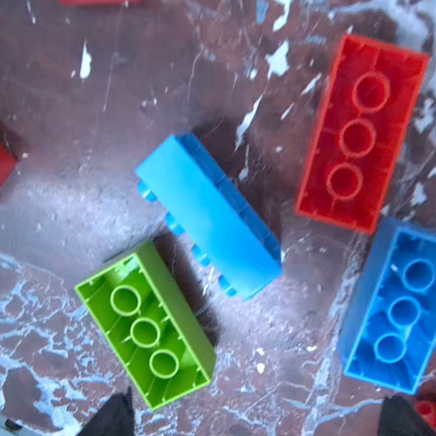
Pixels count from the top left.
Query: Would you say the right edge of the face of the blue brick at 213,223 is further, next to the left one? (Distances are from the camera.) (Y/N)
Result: N
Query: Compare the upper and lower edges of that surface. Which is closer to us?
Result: Upper
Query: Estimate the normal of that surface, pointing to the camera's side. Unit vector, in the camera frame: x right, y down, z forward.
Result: x=-0.14, y=0.26, z=-0.96
